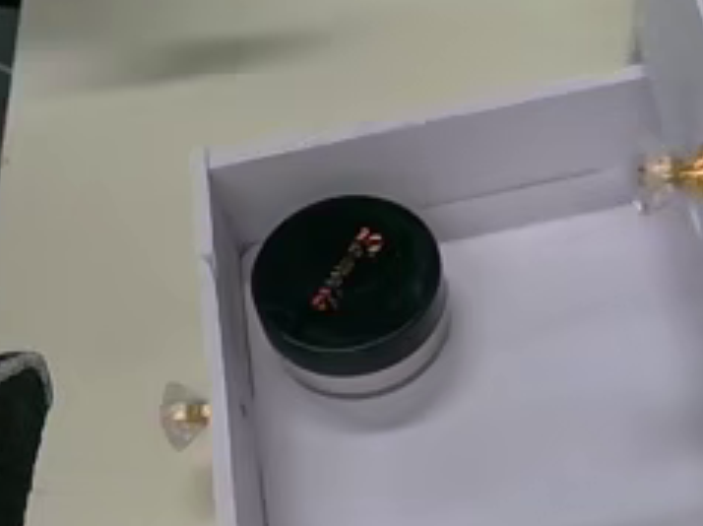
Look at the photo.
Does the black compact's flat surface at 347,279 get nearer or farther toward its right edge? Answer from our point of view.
nearer
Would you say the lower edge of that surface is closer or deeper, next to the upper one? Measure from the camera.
closer
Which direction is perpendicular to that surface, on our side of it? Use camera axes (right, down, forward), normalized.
x=-0.12, y=-0.55, z=-0.83
